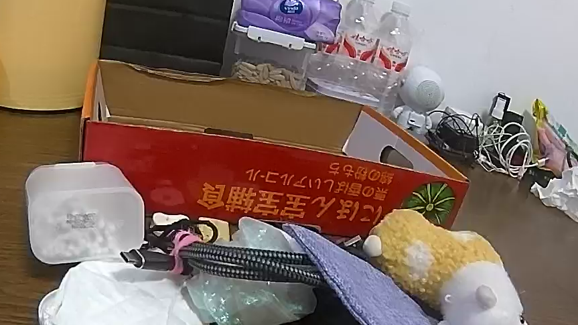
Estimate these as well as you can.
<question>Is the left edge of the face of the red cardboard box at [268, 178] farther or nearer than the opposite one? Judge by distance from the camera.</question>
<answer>Nearer</answer>
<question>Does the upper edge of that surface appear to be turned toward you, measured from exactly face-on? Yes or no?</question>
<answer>Yes</answer>
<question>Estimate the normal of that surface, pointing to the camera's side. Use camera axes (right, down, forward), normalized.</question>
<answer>[0.31, 0.40, -0.86]</answer>
